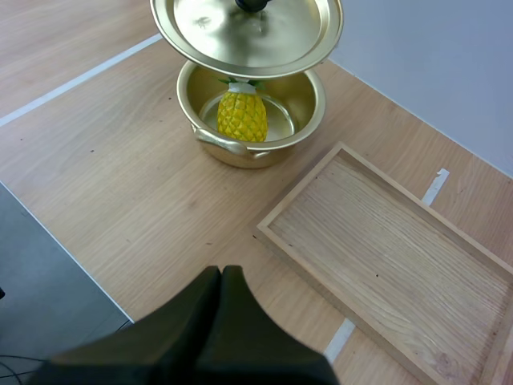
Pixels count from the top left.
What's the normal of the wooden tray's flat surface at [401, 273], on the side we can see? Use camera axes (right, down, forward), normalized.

(0.11, -0.47, -0.88)

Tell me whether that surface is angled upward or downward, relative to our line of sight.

up

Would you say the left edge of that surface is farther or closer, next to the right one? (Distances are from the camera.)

closer

